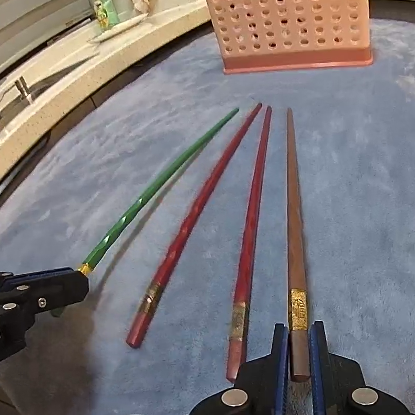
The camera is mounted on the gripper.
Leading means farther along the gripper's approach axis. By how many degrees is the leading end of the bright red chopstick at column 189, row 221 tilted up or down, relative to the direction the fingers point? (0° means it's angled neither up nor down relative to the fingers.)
40° up

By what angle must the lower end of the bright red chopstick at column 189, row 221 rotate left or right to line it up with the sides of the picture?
turn it 28° right

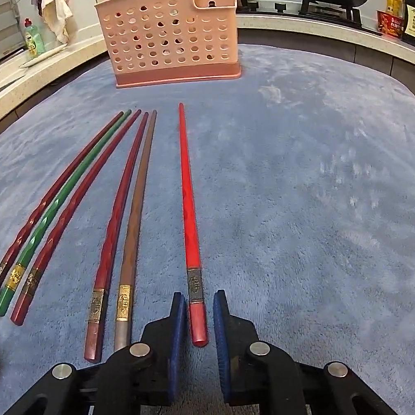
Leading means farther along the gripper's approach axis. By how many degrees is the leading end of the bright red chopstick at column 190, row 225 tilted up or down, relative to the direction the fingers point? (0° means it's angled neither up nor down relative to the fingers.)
39° up

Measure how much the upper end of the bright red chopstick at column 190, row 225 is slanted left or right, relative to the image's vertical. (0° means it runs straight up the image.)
5° left

